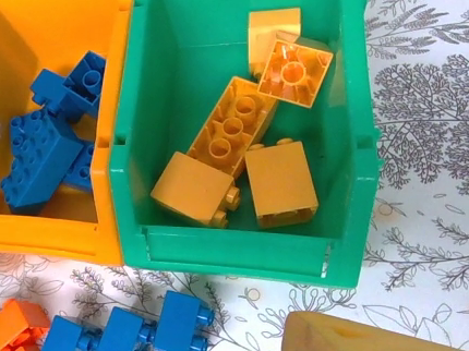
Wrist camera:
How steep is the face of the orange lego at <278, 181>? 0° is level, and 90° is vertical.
1 deg
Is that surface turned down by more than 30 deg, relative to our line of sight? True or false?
false
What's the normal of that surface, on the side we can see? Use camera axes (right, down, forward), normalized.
[-0.09, -0.34, -0.94]
